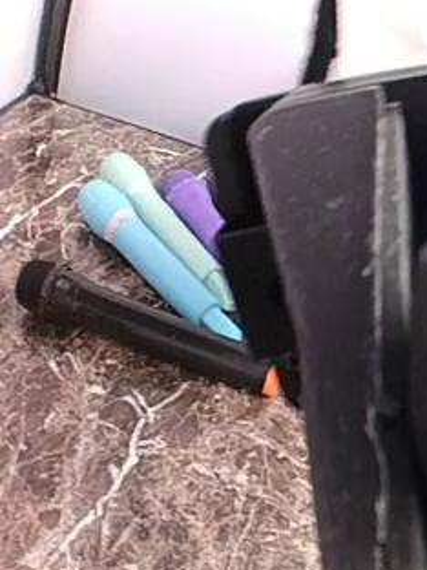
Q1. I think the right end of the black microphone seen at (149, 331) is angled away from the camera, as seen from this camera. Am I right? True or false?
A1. false

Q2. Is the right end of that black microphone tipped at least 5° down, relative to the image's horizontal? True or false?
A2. true

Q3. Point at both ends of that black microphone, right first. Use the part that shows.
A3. (281, 383) and (18, 276)

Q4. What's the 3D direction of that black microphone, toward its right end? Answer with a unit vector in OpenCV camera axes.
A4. x=0.92, y=0.37, z=-0.09

